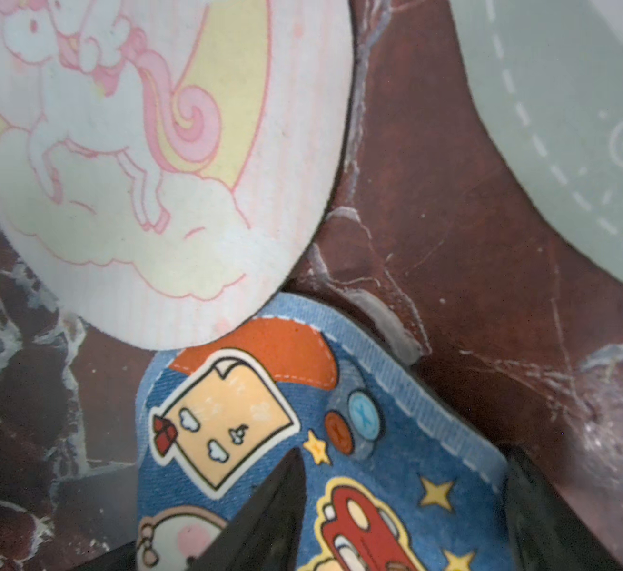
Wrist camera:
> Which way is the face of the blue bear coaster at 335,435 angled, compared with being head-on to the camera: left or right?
left
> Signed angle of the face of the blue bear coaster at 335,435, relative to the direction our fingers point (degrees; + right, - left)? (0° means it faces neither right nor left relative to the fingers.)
-20
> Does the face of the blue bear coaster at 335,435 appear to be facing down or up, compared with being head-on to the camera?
down
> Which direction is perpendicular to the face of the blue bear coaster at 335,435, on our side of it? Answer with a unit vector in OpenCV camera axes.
(-0.57, 0.11, -0.81)
